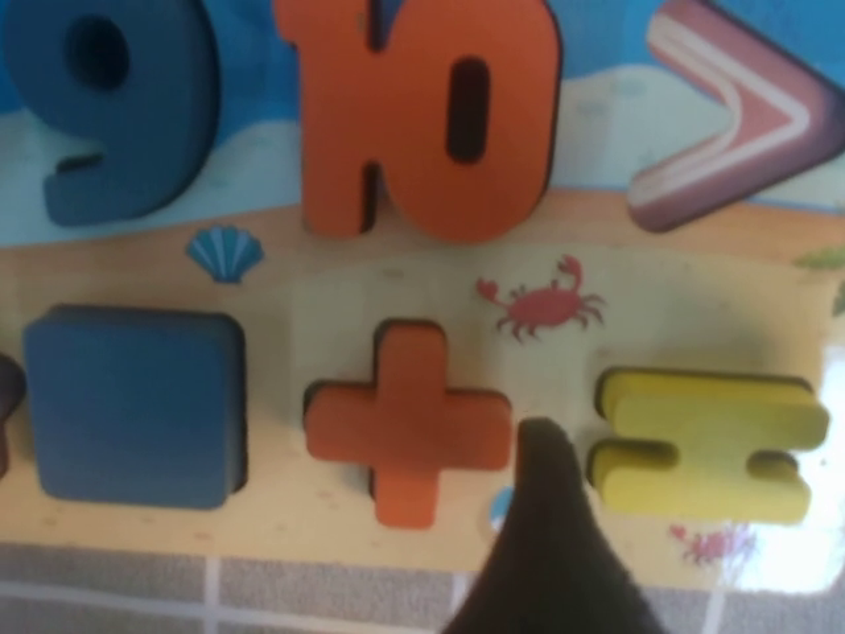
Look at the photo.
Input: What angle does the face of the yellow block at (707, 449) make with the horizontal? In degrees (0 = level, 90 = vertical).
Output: 3 degrees.
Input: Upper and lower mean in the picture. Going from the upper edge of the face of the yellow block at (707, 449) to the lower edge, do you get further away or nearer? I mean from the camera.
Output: Further away.
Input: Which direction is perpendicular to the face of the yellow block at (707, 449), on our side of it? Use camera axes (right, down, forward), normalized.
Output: [-0.05, 0.27, -0.96]
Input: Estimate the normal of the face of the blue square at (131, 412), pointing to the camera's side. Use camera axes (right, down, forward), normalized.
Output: [-0.03, 0.28, -0.96]
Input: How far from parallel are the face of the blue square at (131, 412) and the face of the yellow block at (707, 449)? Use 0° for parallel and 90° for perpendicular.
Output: 1 degree.
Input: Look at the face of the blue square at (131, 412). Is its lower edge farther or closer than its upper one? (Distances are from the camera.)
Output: Farther.
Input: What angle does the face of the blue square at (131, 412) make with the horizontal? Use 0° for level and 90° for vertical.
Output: 3 degrees.
